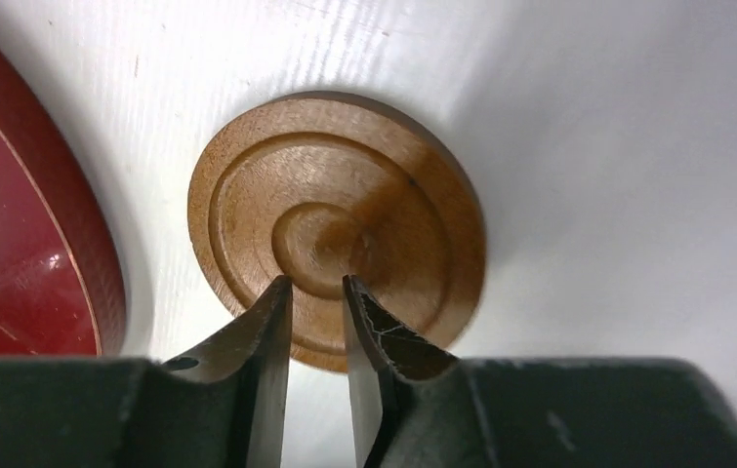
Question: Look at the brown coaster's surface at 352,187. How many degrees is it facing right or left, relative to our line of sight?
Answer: Left by 18 degrees.

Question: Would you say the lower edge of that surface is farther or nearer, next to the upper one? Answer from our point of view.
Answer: Farther.

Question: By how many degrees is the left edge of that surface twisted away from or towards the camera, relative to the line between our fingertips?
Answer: Away from the camera by 21 degrees.

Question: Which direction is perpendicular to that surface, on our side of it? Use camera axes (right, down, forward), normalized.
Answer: [-0.26, 0.47, -0.84]

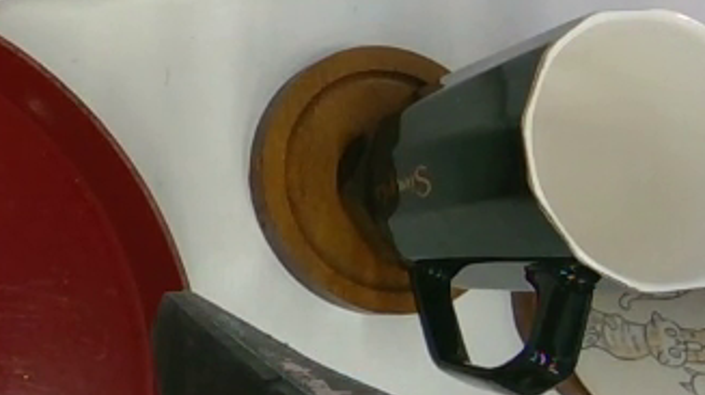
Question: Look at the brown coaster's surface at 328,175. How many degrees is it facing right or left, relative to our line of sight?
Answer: Right by 31 degrees.

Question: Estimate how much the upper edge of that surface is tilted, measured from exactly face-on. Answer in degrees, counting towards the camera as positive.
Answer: -10

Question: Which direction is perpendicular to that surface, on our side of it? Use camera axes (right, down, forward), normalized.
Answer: [0.53, -0.13, -0.84]

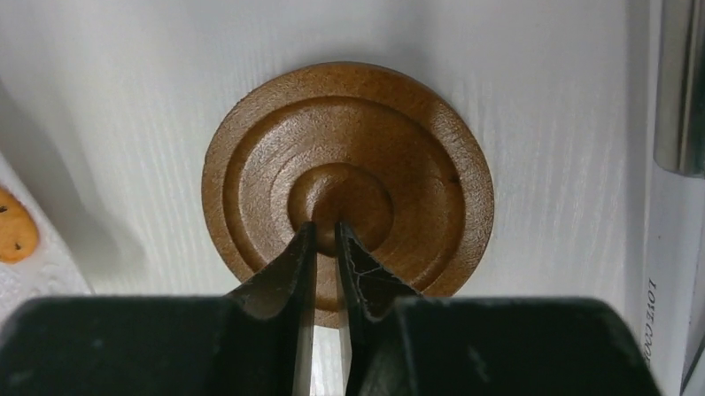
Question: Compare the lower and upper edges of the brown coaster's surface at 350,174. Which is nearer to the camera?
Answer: The upper edge.

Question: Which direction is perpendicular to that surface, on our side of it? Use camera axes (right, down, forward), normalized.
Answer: [-0.10, 0.44, -0.89]

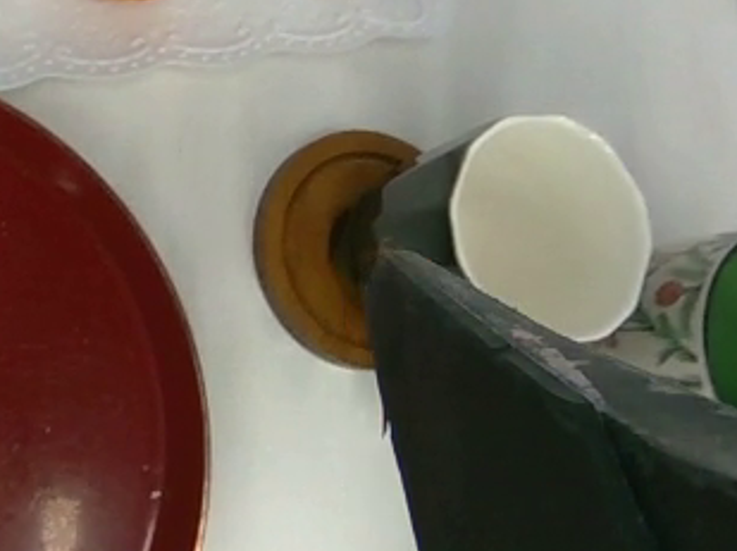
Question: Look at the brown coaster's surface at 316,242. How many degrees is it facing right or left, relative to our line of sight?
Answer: Right by 26 degrees.

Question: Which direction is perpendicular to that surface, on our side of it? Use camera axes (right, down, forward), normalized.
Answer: [0.48, -0.14, -0.87]

